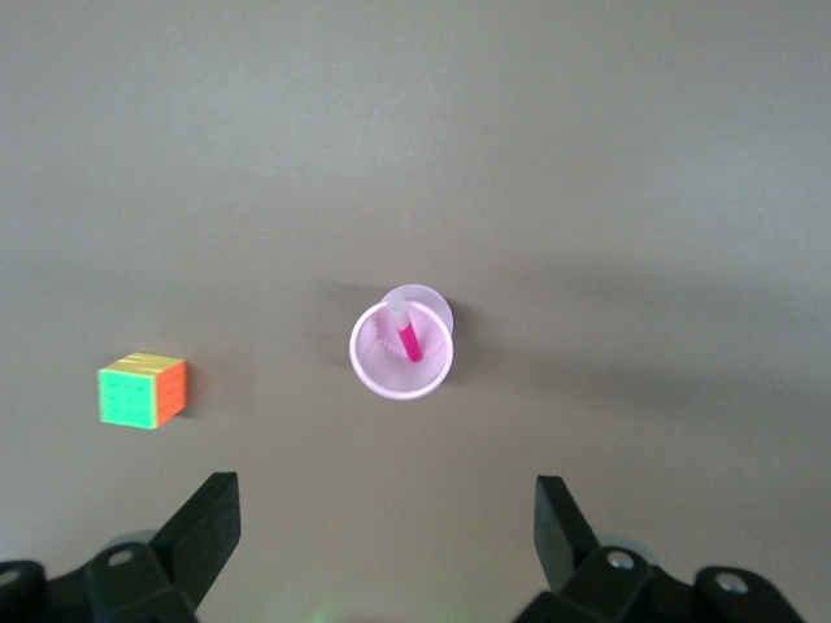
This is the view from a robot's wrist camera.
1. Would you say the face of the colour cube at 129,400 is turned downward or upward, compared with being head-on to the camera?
Downward
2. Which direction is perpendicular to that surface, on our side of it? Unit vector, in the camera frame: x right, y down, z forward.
[-0.07, 0.21, -0.98]
